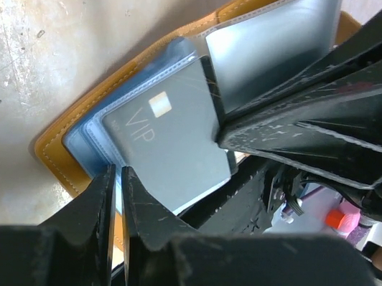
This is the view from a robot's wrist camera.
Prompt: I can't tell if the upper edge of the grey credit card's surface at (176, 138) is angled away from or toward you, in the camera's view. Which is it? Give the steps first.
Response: Normal (right, down, forward): (0.52, 0.46, -0.72)
Result: Toward.

